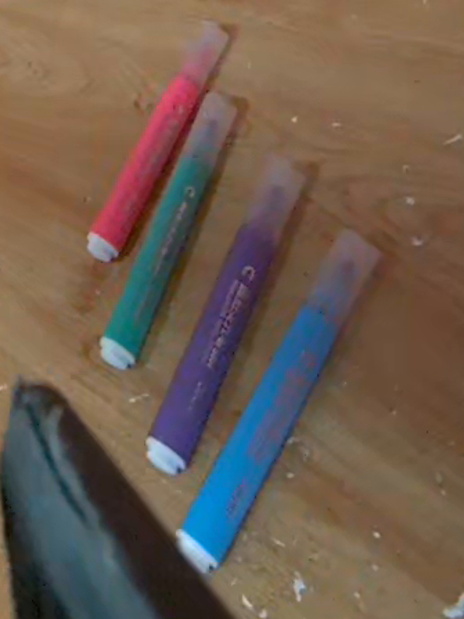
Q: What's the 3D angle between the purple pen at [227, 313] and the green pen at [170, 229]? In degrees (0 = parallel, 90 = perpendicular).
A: 3°
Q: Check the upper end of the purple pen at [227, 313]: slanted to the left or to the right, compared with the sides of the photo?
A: right
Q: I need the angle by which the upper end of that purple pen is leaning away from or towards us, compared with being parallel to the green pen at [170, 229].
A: 2° towards
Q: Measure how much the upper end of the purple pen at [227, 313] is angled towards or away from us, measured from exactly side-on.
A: 21° away
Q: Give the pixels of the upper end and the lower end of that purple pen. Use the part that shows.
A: [292, 163] and [160, 469]
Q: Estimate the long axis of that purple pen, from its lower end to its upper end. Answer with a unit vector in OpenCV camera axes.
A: x=0.42, y=-0.84, z=0.35
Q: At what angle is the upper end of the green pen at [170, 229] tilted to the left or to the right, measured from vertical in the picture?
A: 23° right
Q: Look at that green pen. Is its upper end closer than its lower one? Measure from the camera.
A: nope
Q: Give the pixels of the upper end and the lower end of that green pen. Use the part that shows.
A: [226, 96] and [113, 365]
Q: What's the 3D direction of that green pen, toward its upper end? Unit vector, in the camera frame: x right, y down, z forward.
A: x=0.38, y=-0.84, z=0.38
